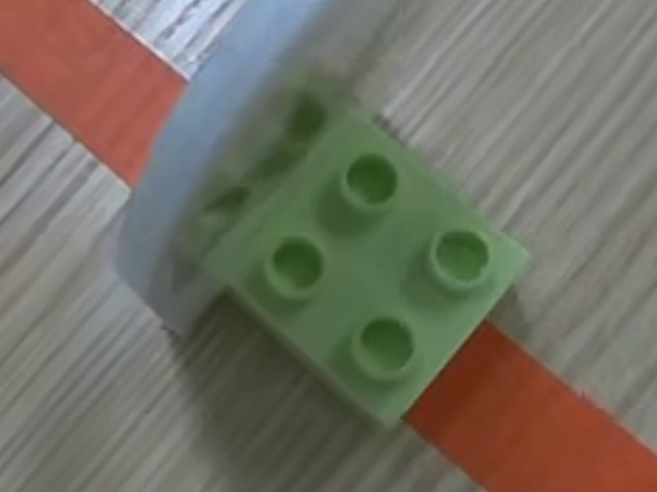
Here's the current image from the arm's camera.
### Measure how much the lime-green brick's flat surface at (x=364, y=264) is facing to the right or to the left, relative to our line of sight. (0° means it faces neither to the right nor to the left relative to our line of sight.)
Right by 4 deg

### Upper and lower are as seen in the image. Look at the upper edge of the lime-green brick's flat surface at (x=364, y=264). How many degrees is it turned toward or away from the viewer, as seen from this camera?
Away by 5 deg

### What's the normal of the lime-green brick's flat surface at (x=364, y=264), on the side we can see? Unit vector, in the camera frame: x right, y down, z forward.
x=0.03, y=-0.10, z=-0.99

